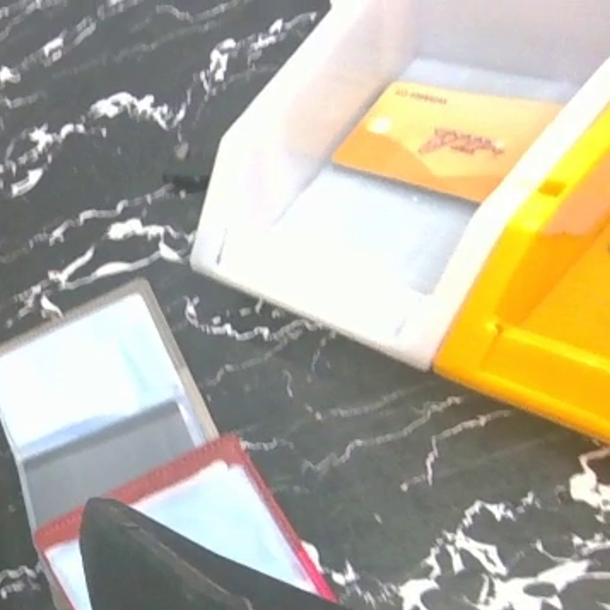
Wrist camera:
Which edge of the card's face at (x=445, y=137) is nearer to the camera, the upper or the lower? lower
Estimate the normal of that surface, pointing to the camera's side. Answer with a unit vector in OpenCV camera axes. (-0.11, -0.50, -0.86)
